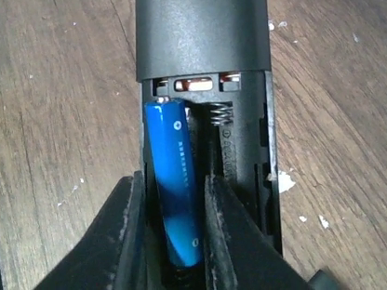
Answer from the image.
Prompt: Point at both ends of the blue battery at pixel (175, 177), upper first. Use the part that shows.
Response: (163, 98) and (188, 267)

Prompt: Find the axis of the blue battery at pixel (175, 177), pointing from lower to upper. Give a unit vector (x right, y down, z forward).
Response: x=-0.13, y=-0.95, z=-0.29

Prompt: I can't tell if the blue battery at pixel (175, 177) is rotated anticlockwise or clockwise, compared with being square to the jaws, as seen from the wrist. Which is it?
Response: Anticlockwise.

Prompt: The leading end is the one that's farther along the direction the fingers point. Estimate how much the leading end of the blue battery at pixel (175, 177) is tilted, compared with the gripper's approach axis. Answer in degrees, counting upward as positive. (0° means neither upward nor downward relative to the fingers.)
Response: 69

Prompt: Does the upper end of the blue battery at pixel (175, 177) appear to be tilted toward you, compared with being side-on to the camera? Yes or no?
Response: Yes.

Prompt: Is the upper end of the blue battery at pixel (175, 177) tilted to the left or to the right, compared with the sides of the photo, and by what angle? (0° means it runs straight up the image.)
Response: Left by 8°.

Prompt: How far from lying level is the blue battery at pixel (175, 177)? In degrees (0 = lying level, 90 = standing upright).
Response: 33°.

